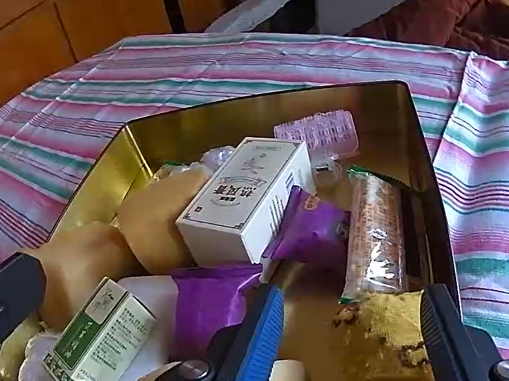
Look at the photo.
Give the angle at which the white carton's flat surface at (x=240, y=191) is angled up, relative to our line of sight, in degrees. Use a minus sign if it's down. 53
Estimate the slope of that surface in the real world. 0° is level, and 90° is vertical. 5°
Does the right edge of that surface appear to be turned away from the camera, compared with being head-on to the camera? no
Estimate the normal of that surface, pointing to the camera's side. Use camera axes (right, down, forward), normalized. [-0.27, -0.77, -0.58]
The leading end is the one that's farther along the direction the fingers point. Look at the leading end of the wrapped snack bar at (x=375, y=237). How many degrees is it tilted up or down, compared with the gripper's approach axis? 28° up
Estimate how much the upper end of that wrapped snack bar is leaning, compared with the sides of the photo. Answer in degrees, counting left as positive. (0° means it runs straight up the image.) 0
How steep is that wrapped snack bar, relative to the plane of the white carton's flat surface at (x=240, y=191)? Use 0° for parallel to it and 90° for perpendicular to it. 4°
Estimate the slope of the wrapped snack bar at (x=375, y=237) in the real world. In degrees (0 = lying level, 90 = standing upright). 1°
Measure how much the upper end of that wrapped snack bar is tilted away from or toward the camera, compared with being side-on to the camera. 41° away
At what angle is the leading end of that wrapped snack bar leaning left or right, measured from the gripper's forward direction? 3° right
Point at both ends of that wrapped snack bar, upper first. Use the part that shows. (x=375, y=171) and (x=374, y=303)
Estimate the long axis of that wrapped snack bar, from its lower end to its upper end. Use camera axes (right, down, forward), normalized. [0.22, -0.69, 0.69]
